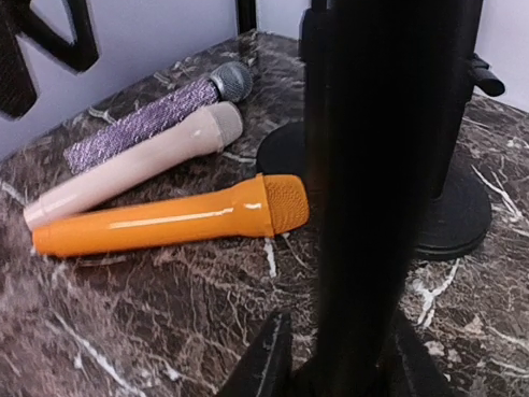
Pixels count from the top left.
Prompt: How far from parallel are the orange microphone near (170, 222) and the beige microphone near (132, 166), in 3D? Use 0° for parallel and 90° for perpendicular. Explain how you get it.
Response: Ends: right (306, 196); left (33, 243)
Axis, left to right (right, down, forward): x=0.98, y=-0.20, z=-0.03
Other ends: right (239, 114); left (27, 223)
Other axis, left to right: x=0.81, y=-0.49, z=0.33
Result: 29°

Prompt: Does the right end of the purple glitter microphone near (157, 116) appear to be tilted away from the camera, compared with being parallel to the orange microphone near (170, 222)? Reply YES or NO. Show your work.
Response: Ends: right (248, 69); left (69, 166)
Axis, left to right (right, down, forward): x=0.73, y=-0.55, z=0.41
Other ends: right (306, 196); left (33, 243)
Other axis, left to right: x=0.98, y=-0.20, z=-0.03
Result: YES

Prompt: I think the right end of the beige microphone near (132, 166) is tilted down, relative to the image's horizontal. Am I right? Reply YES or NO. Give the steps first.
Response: Ends: right (239, 114); left (27, 223)
Result: NO

